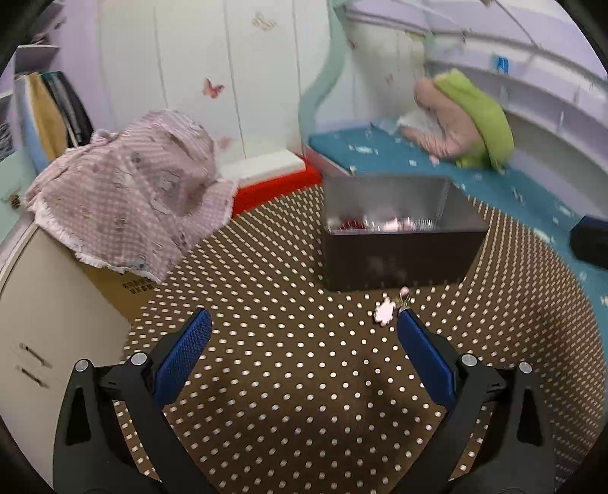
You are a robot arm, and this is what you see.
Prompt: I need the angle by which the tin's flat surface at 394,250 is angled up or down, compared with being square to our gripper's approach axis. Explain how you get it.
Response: Normal (right, down, forward): [-0.05, 0.67, -0.74]
Fingers: [-0.01, -0.27, 0.96]
Result: 26° down

